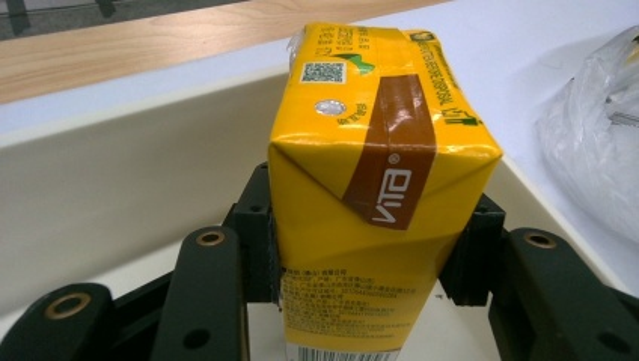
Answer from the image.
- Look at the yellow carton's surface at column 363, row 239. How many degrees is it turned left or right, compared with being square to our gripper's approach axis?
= 3 degrees left
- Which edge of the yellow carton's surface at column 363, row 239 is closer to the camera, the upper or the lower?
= upper
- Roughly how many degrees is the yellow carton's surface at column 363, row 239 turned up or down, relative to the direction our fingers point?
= 18 degrees down
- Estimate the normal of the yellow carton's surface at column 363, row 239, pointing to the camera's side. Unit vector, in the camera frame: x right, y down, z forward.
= (-0.04, 0.59, -0.81)
